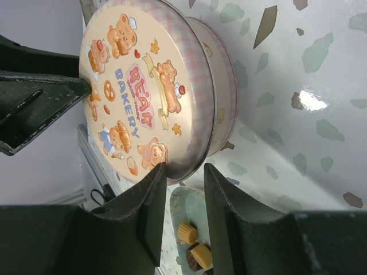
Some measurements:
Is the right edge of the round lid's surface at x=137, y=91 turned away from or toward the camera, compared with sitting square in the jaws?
Toward the camera

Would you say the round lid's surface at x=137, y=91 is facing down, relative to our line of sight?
Yes

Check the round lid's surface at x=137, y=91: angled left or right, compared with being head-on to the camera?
Left

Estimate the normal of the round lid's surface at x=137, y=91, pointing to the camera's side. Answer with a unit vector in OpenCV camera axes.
[-0.66, 0.25, -0.71]

